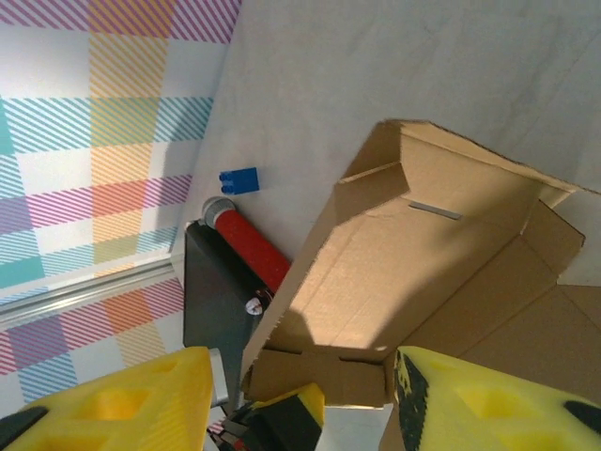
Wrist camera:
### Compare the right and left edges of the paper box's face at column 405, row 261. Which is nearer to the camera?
The left edge

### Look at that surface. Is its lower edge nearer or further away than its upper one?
Further away

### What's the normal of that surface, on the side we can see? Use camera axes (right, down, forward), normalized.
(0.11, 0.70, -0.71)

